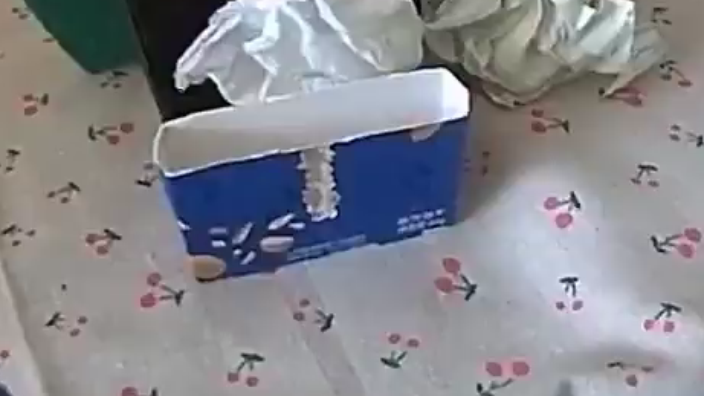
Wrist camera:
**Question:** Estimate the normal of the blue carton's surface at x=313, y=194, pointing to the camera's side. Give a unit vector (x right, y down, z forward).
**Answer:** [0.26, 0.75, -0.61]

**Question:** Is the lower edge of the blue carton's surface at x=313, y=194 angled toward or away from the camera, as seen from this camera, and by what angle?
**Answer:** away from the camera by 50°

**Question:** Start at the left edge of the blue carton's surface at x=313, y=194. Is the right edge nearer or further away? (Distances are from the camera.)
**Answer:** further away

